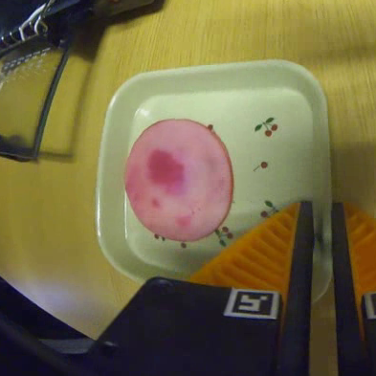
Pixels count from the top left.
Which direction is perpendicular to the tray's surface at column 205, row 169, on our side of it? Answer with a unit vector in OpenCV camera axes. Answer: [-0.54, -0.05, -0.84]
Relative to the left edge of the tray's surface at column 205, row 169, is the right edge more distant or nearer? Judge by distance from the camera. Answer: nearer
